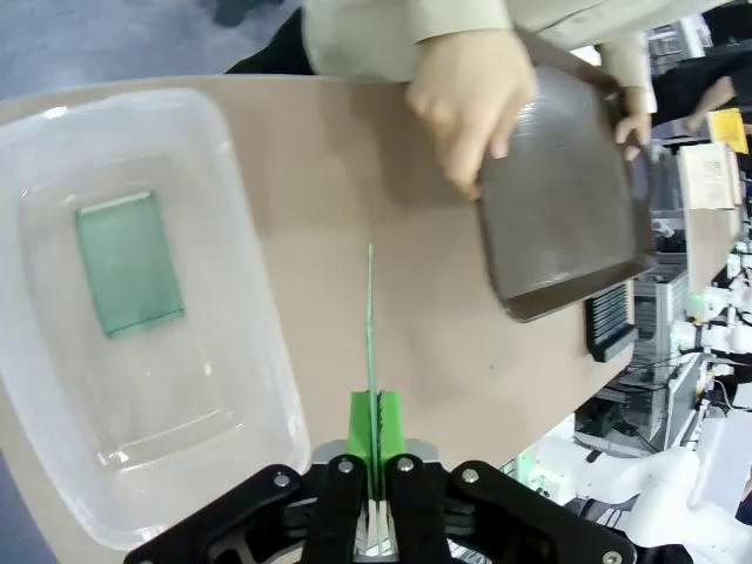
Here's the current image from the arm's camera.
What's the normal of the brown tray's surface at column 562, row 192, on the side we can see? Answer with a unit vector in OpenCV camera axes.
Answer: x=0.52, y=-0.03, z=-0.85
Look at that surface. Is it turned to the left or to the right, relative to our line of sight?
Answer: right
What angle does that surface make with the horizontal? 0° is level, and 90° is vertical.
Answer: 5 degrees
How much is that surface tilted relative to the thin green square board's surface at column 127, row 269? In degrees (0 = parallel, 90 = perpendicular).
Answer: 4 degrees
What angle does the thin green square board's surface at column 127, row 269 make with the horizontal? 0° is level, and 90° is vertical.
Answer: 1 degree
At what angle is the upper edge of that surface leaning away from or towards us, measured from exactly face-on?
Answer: 0 degrees
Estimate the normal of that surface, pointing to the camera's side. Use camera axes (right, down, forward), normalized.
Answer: x=0.56, y=0.03, z=-0.83
